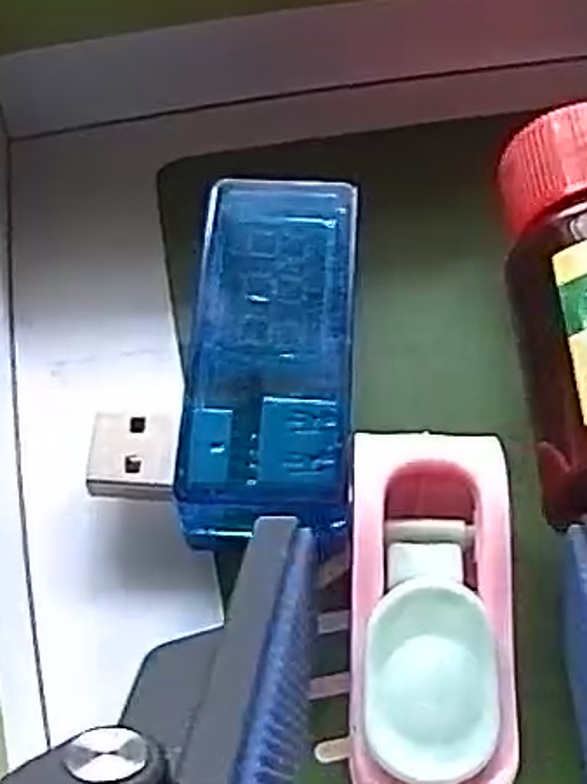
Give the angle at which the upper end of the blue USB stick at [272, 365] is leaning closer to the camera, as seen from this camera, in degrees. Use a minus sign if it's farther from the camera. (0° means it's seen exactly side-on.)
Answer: -31
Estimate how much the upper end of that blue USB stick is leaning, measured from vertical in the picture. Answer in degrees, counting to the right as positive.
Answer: 3
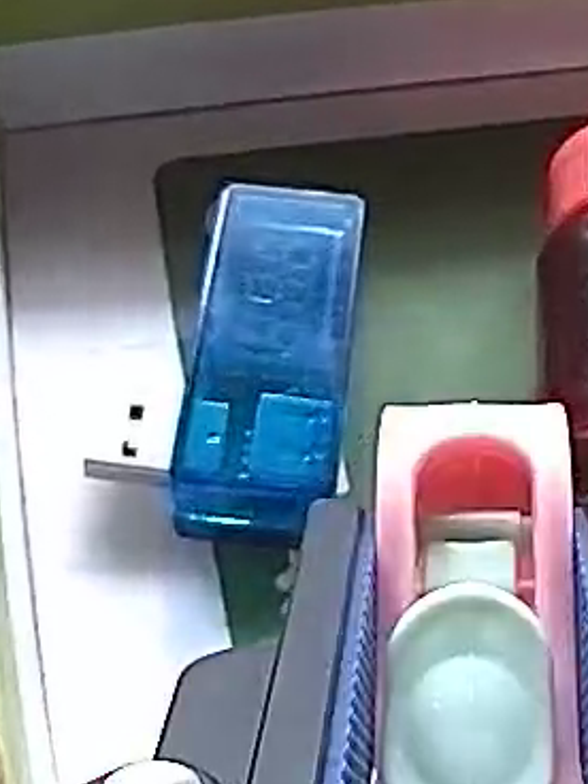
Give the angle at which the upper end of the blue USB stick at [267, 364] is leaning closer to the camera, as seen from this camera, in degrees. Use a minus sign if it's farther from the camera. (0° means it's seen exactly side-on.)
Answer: -32
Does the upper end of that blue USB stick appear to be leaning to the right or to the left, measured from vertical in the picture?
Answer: to the right
